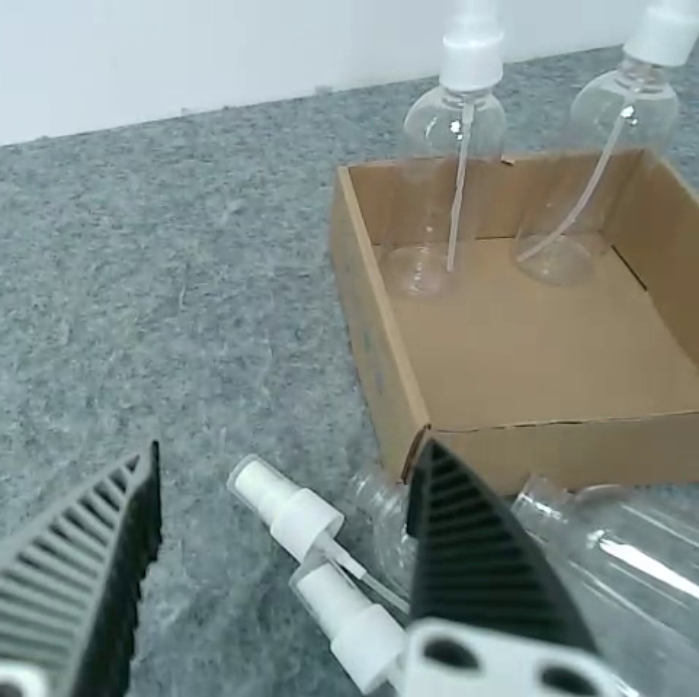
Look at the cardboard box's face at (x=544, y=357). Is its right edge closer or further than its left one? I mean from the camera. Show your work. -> Normal (right, down, forward): [0.09, -0.66, -0.74]
Result: Further.
